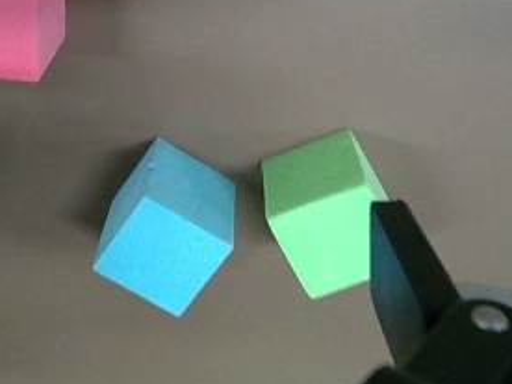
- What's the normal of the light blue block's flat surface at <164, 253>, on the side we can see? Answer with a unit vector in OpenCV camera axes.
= x=0.01, y=0.55, z=-0.84
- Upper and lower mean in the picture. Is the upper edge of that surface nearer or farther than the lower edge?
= nearer
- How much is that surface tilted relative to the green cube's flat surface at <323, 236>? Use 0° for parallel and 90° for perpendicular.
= 1°
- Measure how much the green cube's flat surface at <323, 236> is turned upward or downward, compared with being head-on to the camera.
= downward by 37°
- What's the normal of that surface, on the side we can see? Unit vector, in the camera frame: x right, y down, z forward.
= x=0.00, y=0.56, z=-0.83
